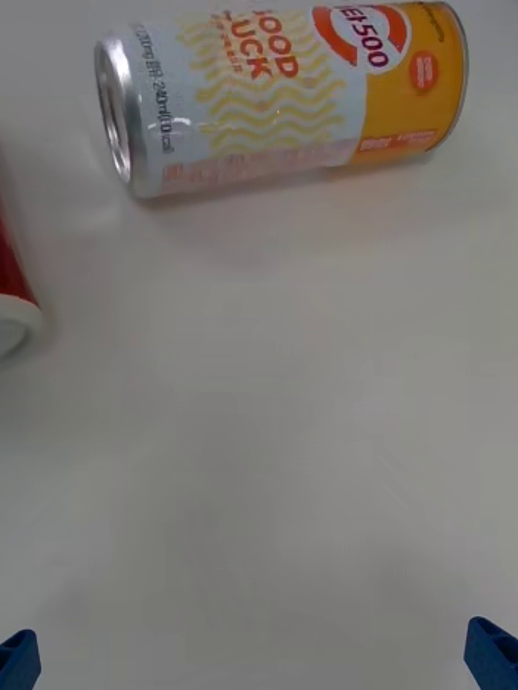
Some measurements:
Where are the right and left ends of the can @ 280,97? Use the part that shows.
467,75 and 103,119
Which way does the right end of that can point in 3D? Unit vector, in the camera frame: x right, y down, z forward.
[0.92, -0.22, 0.33]
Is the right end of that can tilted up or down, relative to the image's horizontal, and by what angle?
up by 7°
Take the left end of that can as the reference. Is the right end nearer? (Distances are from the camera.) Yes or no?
no
